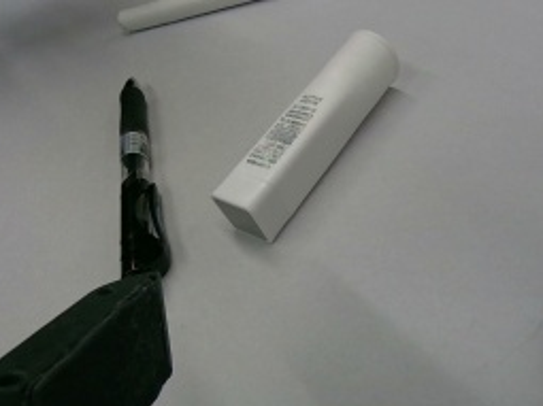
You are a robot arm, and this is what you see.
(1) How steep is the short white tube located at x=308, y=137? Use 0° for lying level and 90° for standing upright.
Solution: 3 deg
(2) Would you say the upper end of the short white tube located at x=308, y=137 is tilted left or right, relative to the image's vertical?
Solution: right
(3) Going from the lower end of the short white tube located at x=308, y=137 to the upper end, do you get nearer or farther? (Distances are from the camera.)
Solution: farther
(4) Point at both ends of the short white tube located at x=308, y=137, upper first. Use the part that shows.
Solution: x=385, y=41 and x=236, y=227
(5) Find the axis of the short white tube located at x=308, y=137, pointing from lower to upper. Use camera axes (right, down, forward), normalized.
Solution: [0.58, -0.75, 0.32]
